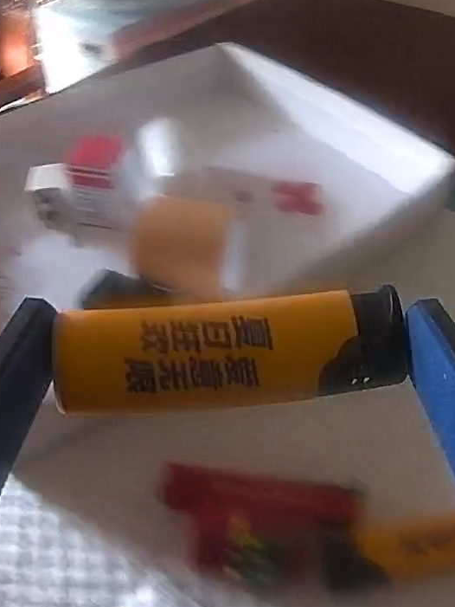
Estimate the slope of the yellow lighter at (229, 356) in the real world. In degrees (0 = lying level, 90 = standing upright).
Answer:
4°
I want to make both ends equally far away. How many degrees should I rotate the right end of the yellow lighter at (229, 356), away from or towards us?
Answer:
Turn it towards us by 5°
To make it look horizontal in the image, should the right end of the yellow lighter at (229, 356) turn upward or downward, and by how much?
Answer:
Turn it down by 4°
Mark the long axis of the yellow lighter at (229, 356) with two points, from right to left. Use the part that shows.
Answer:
(406, 335) and (52, 361)
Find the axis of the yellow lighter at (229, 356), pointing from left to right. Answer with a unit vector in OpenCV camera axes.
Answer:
[0.99, -0.07, 0.09]
